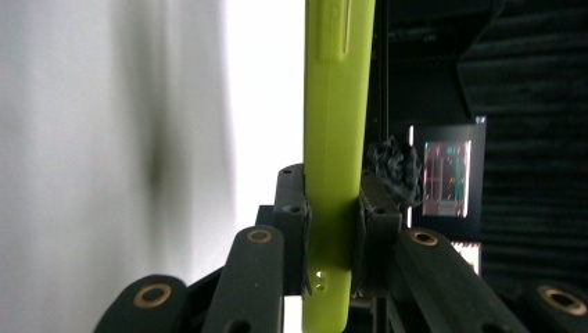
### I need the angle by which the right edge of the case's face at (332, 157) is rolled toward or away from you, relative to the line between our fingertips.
2 degrees toward

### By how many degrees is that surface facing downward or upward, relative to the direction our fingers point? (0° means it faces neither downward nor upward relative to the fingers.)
2 degrees up

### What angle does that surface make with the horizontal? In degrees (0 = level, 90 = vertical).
75 degrees

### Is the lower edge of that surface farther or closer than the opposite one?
farther

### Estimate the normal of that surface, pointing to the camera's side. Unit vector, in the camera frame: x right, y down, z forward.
[-0.04, 0.28, -0.96]

